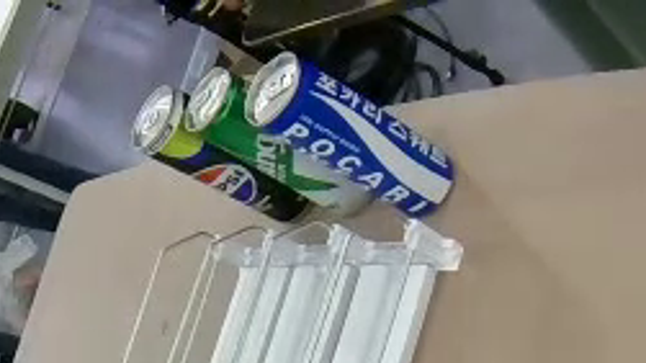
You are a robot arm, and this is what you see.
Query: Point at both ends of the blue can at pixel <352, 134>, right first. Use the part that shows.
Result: <447, 195> and <254, 77>
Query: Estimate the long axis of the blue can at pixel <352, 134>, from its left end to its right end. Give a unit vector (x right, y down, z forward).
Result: (0.76, 0.43, 0.50)
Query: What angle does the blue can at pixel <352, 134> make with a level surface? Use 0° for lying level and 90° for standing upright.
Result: 88 deg
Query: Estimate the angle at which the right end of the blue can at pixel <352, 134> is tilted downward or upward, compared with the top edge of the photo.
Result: 31 deg down
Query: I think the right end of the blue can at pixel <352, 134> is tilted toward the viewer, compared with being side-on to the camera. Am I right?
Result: no
